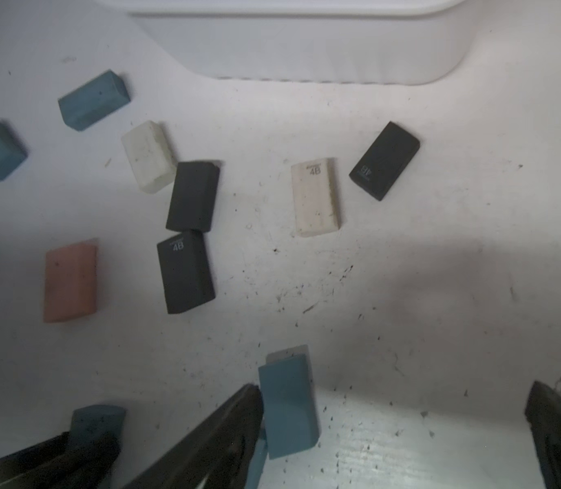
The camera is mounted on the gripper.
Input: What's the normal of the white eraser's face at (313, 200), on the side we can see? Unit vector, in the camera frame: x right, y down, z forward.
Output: [-0.44, -0.20, -0.87]
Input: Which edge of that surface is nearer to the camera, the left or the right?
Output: the right edge
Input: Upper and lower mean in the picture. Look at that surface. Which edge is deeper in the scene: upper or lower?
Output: the upper edge
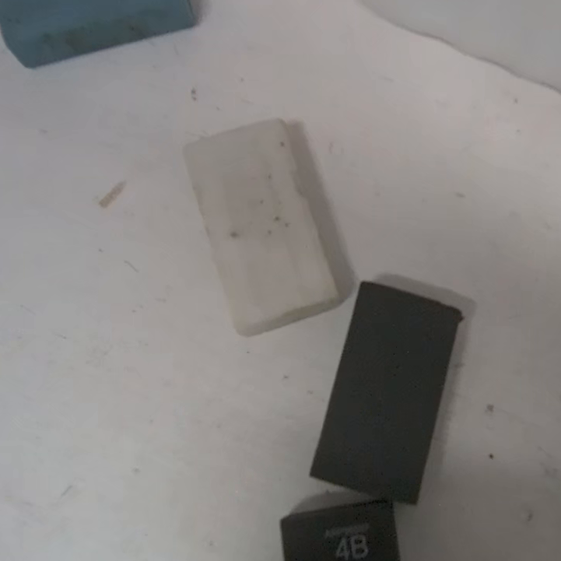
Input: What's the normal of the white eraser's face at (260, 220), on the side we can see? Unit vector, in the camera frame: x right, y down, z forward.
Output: [-0.16, -0.29, -0.94]
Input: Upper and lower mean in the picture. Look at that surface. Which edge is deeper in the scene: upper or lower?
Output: the upper edge
